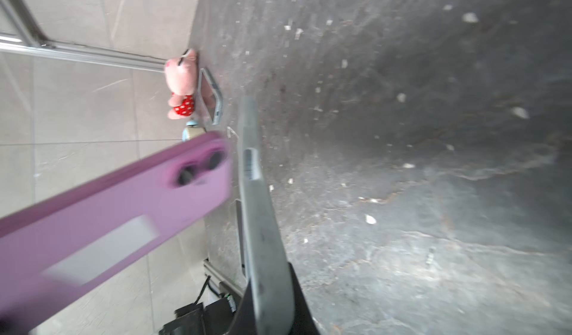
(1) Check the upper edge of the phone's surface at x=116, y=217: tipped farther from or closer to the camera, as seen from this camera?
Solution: Closer.
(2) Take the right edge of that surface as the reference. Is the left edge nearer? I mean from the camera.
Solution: Yes.
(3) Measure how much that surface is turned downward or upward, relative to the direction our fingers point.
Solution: Down by 15°.
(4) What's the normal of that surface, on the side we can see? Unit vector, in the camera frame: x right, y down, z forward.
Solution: (0.67, 0.54, -0.51)
